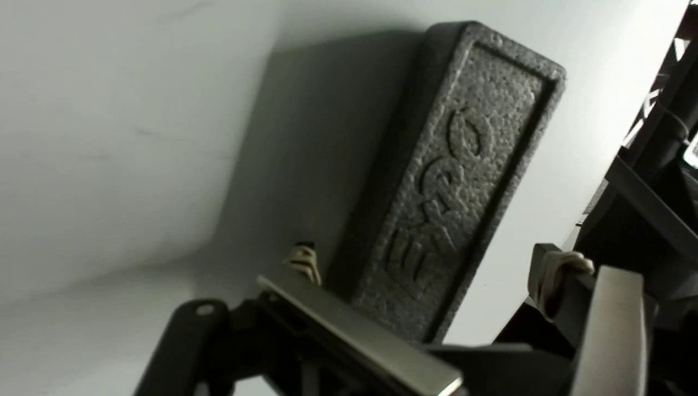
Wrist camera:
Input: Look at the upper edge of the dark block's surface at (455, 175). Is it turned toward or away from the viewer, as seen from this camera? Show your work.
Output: Normal (right, down, forward): (0.30, 0.32, -0.90)
Result: Toward the viewer.
